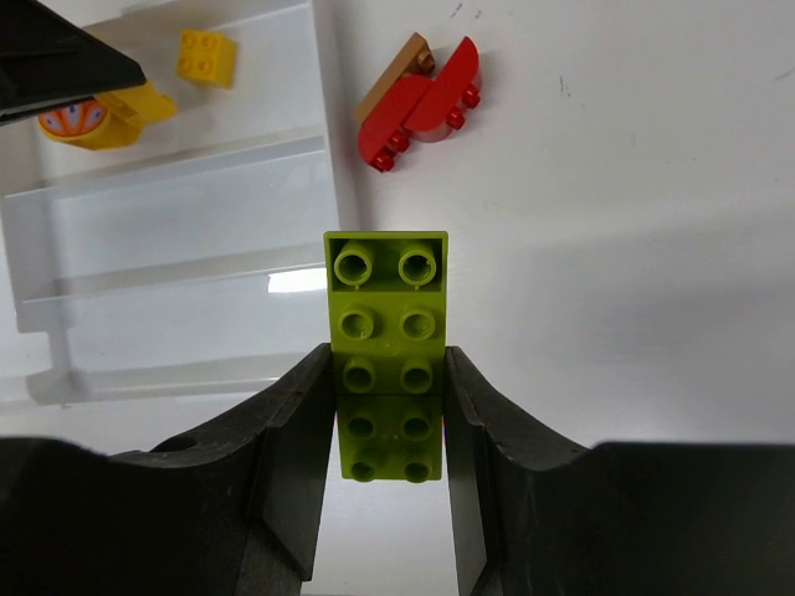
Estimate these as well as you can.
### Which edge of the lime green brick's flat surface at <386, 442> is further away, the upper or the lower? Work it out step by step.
Normal (right, down, forward): [-0.04, 0.32, -0.95]
Result: The lower edge

